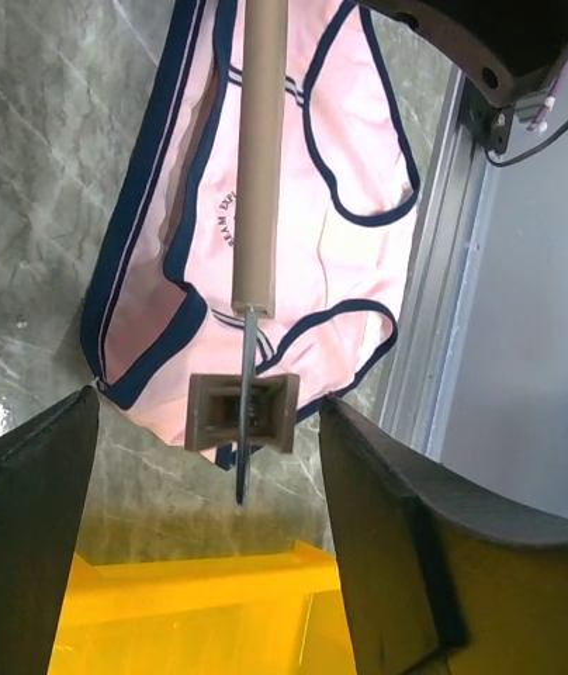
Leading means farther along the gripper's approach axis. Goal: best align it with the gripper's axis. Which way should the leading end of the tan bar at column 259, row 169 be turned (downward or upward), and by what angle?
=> turn it down by 38°
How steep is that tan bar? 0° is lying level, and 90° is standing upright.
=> 3°
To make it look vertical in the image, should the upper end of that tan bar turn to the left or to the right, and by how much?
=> turn it left by 3°
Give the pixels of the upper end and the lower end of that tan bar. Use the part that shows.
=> column 269, row 0 and column 251, row 316
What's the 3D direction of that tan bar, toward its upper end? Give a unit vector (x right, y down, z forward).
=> (0.05, -1.00, 0.04)
